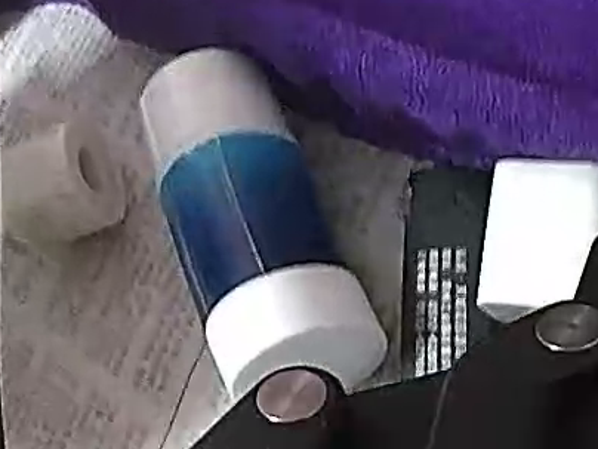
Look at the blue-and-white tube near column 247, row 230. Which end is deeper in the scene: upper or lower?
upper
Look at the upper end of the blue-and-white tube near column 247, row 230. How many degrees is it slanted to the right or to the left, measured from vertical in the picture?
21° left
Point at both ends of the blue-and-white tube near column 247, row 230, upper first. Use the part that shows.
column 189, row 53 and column 321, row 400
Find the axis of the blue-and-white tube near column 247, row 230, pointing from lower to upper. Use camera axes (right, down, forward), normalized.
[-0.33, -0.80, 0.50]
